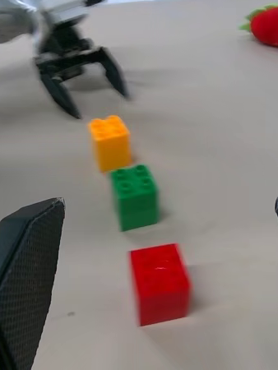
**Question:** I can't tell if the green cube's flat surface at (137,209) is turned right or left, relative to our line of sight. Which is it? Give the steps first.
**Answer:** Normal (right, down, forward): [0.28, 0.64, -0.72]
Result: right

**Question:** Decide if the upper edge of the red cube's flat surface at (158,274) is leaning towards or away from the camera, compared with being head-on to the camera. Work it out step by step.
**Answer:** Normal (right, down, forward): [-0.09, -0.72, -0.69]
Result: away from the camera

